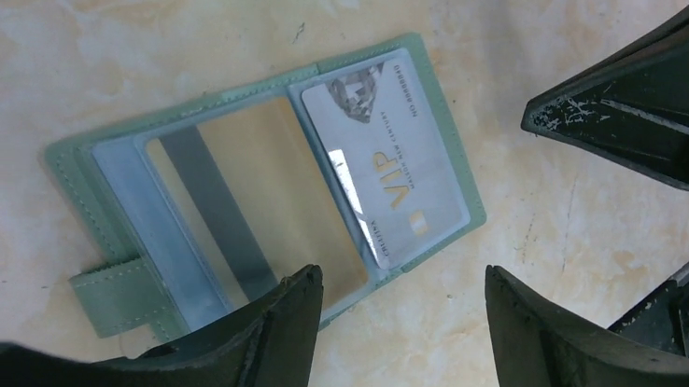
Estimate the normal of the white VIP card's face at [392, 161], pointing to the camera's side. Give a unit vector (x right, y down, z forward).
[0.41, -0.07, -0.91]
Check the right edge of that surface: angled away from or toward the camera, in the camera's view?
away from the camera
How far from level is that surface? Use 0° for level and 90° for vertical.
2 deg
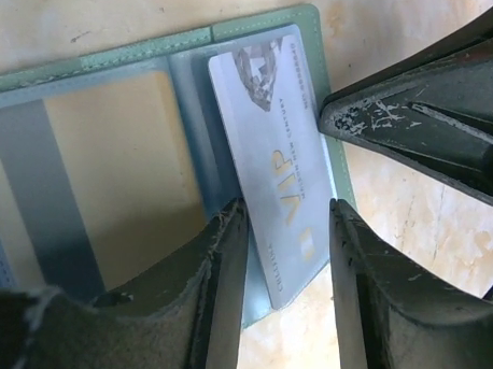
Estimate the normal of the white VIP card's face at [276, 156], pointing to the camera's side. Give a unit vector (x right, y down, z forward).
[0.68, 0.08, -0.73]
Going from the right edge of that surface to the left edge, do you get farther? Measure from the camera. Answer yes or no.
no
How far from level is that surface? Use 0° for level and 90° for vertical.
2 deg
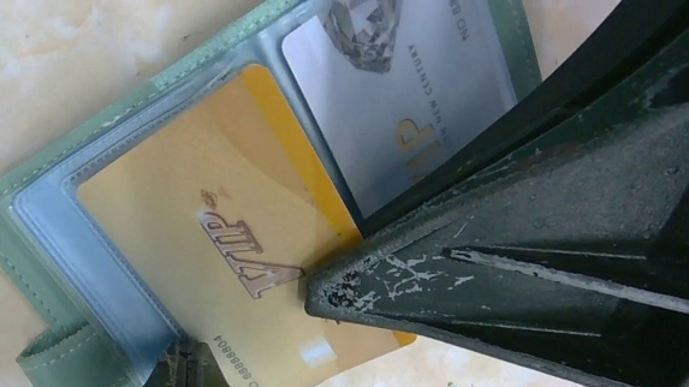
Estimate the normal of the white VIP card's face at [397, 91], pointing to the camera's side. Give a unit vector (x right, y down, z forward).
[0.53, 0.01, -0.85]
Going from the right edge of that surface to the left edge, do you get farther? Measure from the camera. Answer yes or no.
no
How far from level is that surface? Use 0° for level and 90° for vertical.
1 deg
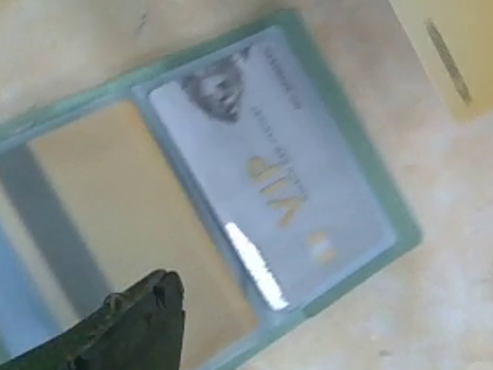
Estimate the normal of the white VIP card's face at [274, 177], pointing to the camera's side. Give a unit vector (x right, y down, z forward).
[0.39, -0.26, -0.88]
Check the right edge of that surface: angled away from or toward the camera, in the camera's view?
away from the camera
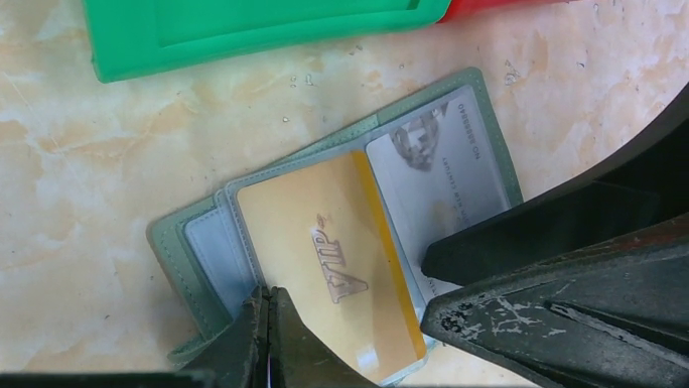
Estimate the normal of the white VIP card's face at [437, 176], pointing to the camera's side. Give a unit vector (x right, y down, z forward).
[0.51, -0.15, -0.85]
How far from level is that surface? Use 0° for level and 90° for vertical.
5 deg
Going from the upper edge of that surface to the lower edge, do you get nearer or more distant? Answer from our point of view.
nearer
